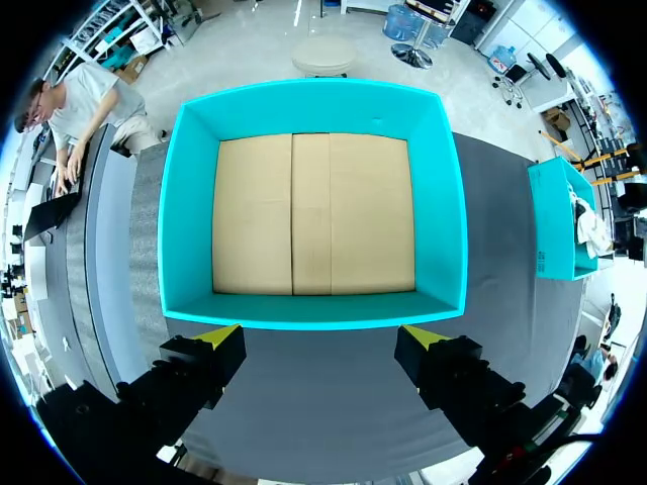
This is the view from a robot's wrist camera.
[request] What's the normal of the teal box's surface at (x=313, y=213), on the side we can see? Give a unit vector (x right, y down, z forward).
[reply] [0.02, -0.03, -1.00]
